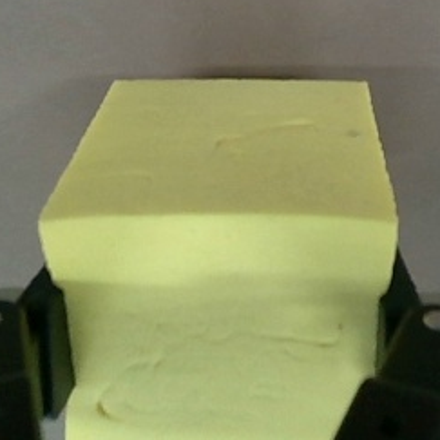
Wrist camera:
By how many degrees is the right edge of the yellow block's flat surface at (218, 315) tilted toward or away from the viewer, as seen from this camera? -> Toward the viewer by 4 degrees.
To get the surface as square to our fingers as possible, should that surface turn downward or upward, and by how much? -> Turn it upward by 12 degrees.
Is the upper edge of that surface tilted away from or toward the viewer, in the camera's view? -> Toward the viewer.
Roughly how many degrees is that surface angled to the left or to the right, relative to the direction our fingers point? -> 0 degrees.
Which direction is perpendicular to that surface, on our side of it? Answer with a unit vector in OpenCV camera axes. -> (-0.06, 0.55, -0.83)
